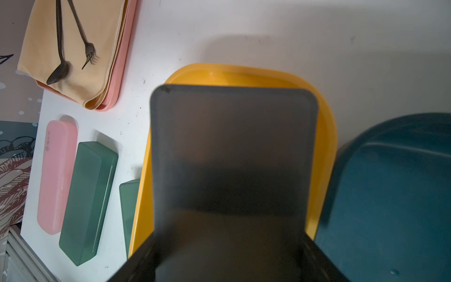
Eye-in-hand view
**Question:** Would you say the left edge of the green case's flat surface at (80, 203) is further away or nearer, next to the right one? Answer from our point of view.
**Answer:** further away

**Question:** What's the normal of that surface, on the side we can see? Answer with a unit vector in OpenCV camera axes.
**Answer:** x=-0.32, y=0.01, z=-0.95

